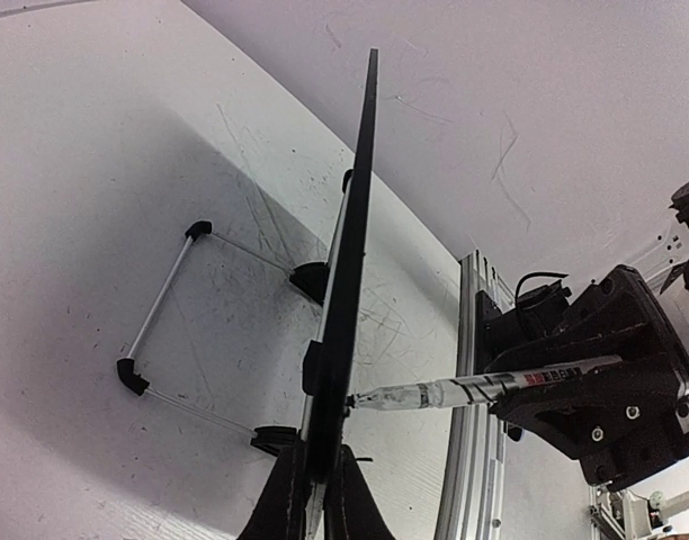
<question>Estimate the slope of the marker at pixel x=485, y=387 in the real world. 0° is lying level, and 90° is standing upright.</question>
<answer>38 degrees</answer>
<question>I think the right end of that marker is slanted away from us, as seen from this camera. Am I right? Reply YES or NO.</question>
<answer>YES</answer>
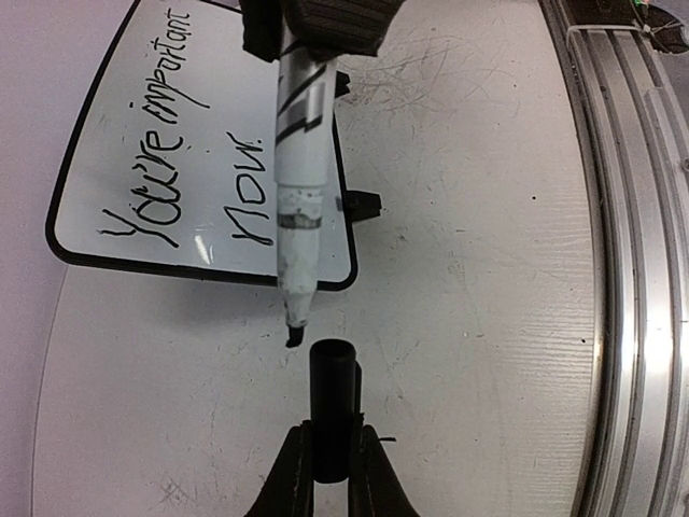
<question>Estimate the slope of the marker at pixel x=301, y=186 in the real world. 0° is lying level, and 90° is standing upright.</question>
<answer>38 degrees</answer>
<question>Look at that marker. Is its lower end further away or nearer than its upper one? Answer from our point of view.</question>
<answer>further away</answer>
